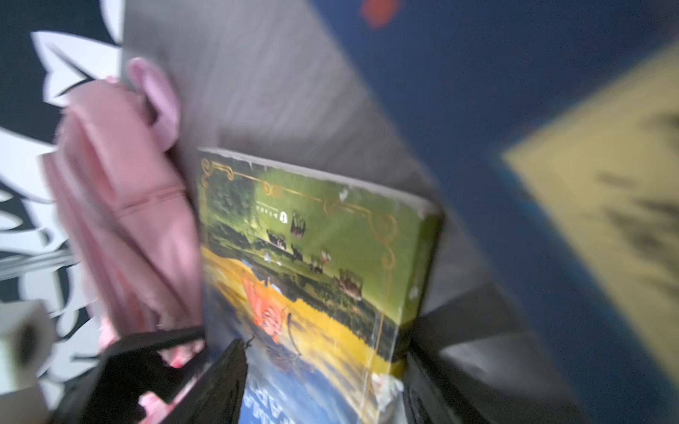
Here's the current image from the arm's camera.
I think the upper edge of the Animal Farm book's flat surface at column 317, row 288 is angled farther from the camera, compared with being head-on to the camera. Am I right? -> Nope.
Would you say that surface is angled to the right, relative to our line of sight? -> Nope.
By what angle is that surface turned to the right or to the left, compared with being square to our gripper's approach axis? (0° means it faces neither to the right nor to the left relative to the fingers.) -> 41° left.
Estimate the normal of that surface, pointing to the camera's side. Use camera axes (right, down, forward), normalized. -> [-0.59, 0.15, -0.79]
